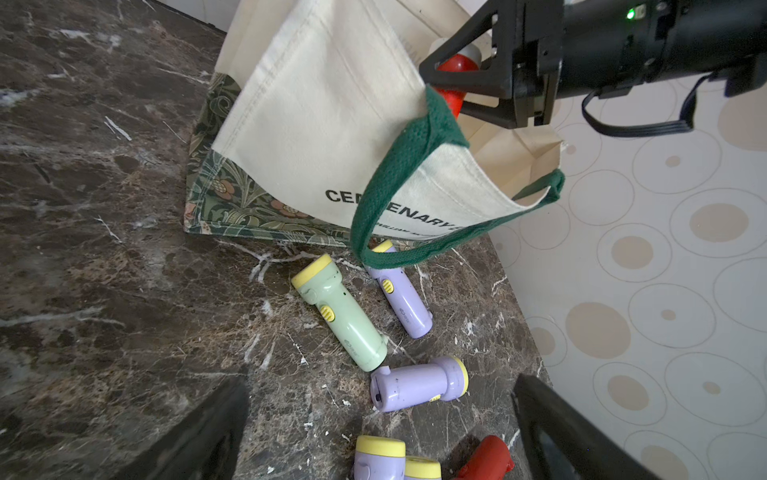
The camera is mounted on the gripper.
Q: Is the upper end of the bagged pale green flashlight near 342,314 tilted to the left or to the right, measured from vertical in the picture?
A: Left
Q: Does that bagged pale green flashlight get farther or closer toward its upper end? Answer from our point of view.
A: Closer
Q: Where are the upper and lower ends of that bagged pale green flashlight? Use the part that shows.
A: 308,265 and 379,364
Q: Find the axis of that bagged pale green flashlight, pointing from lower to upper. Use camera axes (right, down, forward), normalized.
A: x=-0.57, y=-0.81, z=-0.15
